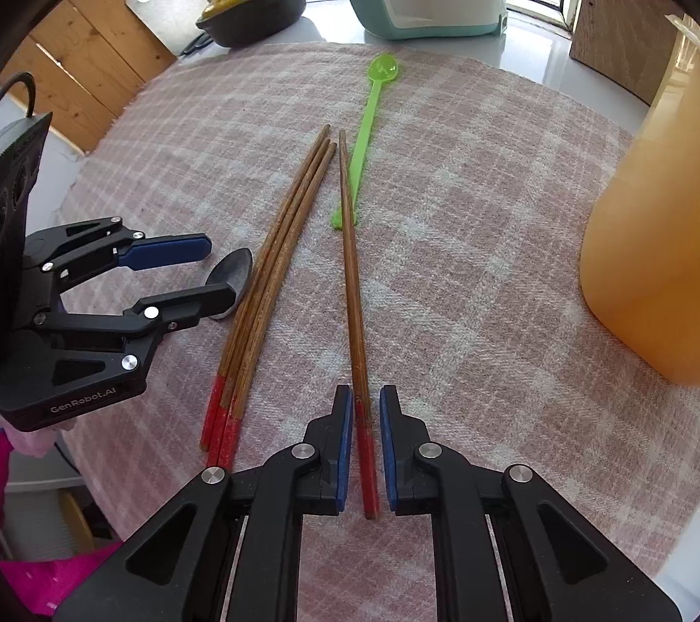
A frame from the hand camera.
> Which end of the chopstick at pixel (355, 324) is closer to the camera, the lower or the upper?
Lower
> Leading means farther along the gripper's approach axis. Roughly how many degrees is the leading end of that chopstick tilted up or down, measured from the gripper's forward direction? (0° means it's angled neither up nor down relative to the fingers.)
63 deg up
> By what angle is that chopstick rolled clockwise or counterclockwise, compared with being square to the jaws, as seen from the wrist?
6 deg counterclockwise
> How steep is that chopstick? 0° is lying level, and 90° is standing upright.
0 deg
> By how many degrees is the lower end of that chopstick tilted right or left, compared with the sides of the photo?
4 deg right
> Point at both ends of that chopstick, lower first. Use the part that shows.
(372, 519) and (341, 129)
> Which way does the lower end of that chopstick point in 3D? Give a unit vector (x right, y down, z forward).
x=0.07, y=0.97, z=-0.24
